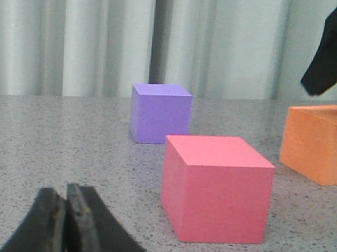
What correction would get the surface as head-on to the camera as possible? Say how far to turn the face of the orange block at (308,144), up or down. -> Turn it up by 7 degrees.
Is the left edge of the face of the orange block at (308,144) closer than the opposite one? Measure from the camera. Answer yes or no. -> No.
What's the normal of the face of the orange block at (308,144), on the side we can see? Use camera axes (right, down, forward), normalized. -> [-0.90, 0.07, -0.44]
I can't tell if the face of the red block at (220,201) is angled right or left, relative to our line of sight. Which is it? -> Right.
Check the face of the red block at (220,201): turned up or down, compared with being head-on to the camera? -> Down.
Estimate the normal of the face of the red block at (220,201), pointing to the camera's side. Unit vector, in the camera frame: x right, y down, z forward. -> [0.23, 0.32, -0.92]
